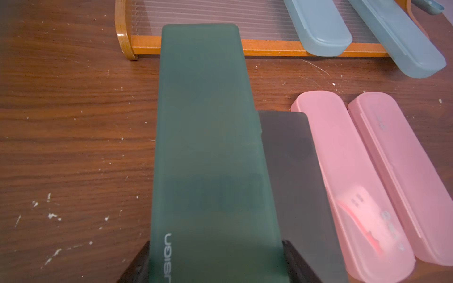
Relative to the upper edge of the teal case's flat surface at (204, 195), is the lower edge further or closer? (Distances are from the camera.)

Closer.

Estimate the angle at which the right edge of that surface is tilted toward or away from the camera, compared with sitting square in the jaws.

Away by 4 degrees.

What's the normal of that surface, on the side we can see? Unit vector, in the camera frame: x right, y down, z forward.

x=0.07, y=-0.47, z=-0.88

